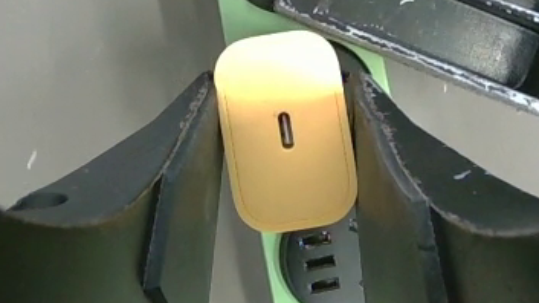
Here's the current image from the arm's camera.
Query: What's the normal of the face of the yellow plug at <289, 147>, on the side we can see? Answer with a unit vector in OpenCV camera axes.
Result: x=-0.03, y=0.11, z=-0.99
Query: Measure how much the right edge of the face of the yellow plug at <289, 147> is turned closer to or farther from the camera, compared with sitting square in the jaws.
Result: Farther by 1°
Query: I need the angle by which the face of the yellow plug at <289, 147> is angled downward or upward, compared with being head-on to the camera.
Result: Down by 6°
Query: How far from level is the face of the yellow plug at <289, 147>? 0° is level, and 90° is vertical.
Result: 30°
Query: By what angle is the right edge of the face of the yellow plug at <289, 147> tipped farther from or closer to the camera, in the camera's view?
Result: 0°
